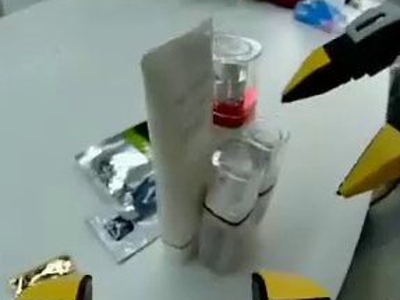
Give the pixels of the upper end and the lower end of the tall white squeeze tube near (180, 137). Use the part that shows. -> (181, 19) and (177, 254)
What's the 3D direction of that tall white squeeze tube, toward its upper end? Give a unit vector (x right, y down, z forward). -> x=0.05, y=-0.77, z=-0.63
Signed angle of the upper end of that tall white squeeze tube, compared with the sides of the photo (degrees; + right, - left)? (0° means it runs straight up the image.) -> 1
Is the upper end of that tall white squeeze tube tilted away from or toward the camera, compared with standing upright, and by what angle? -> 3° away.
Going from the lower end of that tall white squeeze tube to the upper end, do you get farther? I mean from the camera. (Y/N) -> N
